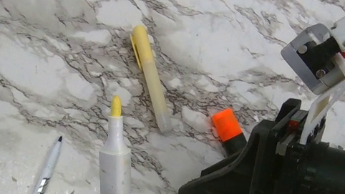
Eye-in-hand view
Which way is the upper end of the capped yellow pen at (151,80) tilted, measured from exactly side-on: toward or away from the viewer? away
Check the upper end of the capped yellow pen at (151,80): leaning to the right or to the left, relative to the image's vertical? left
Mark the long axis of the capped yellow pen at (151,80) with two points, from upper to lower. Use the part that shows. (136,26) and (166,131)
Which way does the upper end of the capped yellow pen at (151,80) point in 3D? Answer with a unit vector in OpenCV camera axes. x=-0.29, y=-0.92, z=0.26
